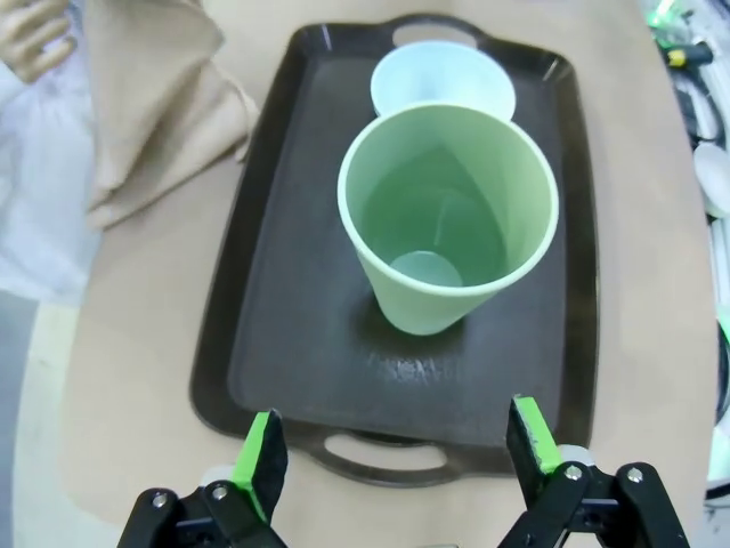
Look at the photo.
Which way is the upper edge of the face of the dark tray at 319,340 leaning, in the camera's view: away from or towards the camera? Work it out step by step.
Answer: Normal (right, down, forward): (-0.05, -0.31, -0.95)
Result: Away from the camera.
